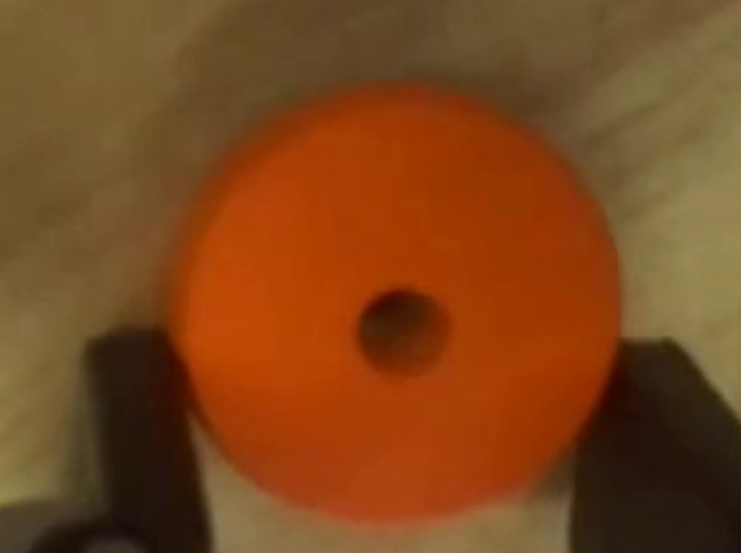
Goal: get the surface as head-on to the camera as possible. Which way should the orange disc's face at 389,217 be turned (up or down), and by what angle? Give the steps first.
Normal (right, down, forward): [0.24, 0.17, -0.96]
Result: turn it 8° up
